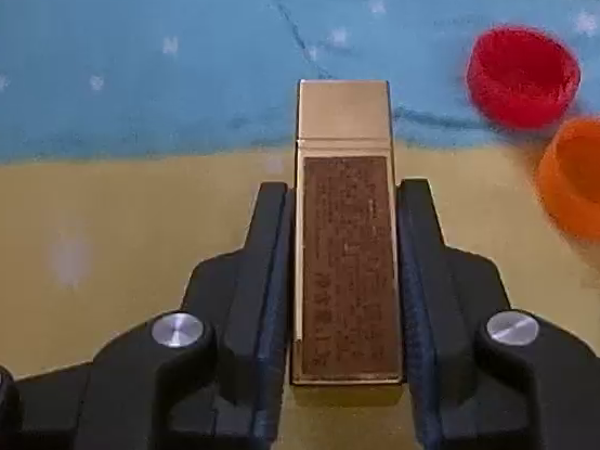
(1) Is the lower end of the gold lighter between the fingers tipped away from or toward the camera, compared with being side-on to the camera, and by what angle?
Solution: 23 deg toward
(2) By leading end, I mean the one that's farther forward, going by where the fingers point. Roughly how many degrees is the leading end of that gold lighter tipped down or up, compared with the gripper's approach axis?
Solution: 35 deg up
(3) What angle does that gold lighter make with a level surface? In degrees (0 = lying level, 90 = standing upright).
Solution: 5 deg
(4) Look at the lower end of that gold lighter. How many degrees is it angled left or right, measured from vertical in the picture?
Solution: 1 deg right
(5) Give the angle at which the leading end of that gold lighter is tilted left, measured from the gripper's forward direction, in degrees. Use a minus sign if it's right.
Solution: 1
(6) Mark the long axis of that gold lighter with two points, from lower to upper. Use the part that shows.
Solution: [349, 391] and [343, 80]
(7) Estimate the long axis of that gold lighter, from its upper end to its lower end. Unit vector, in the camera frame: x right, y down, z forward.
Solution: (-0.02, 0.92, -0.39)
